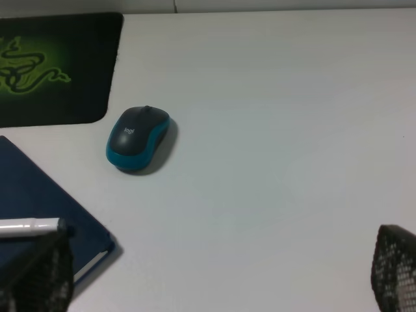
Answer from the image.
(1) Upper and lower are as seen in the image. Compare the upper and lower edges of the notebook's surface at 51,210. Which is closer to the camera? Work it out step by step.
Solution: Normal (right, down, forward): (-0.04, -0.64, -0.77)
Result: The lower edge.
